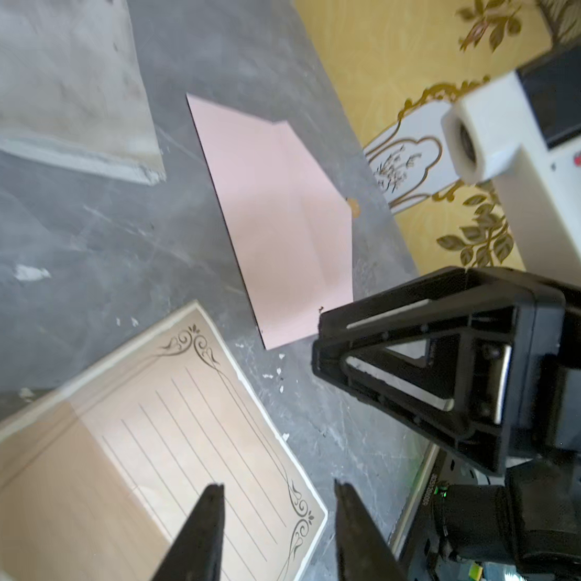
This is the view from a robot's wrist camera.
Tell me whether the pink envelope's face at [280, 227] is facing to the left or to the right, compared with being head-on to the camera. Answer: Right
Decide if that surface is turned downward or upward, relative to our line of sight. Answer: Up
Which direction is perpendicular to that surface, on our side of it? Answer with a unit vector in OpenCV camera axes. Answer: (0.69, -0.34, -0.63)
